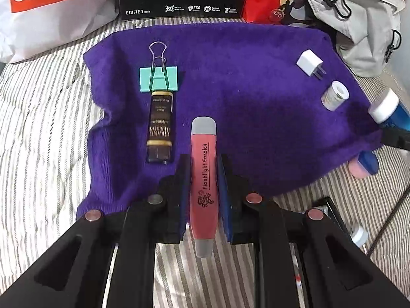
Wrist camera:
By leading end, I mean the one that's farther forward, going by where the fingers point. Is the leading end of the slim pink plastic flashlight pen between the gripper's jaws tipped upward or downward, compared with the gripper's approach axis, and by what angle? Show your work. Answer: Ends: upper 204,116; lower 204,258
Axis, lower to upper (right, down, forward): [0.00, -0.95, 0.31]
Fingers: [-0.02, -0.48, 0.88]
Result: Up by 43 deg.
